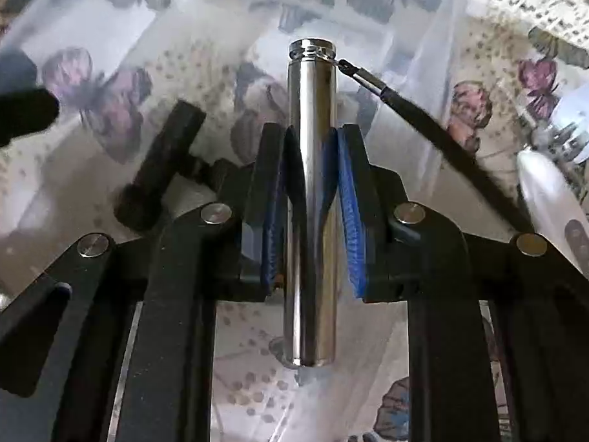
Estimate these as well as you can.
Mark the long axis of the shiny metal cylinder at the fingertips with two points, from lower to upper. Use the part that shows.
(310, 366) and (315, 39)
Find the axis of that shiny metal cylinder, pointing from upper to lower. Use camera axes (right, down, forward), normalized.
(-0.02, 1.00, -0.03)
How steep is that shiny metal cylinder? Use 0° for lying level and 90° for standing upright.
10 deg
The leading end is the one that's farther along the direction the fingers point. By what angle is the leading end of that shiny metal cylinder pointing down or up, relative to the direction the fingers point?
up by 48 deg
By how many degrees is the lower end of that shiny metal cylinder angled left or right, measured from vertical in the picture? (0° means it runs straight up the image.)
left by 1 deg
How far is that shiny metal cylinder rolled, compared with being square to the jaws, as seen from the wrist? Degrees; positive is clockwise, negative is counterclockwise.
1
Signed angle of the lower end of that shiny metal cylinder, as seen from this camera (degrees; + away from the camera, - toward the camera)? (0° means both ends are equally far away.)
-5
